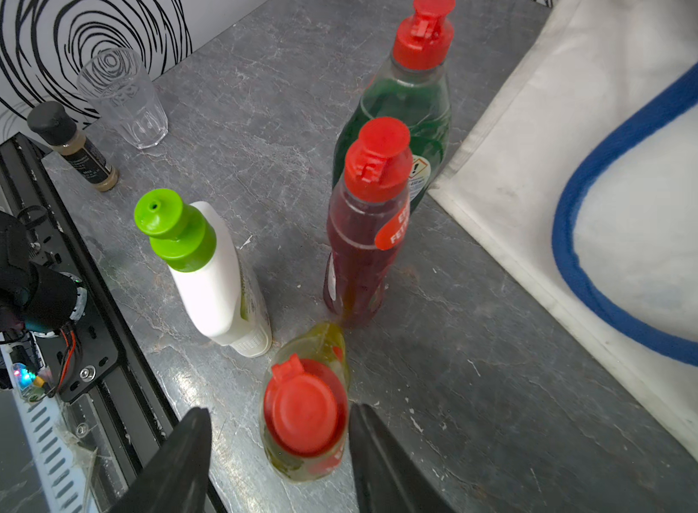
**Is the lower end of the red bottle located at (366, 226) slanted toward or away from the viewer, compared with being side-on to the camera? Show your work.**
Ends: lower (346, 326); upper (387, 117)
Axis, upper to lower (right, down, forward): x=-0.11, y=0.66, z=0.74
Result: away from the viewer

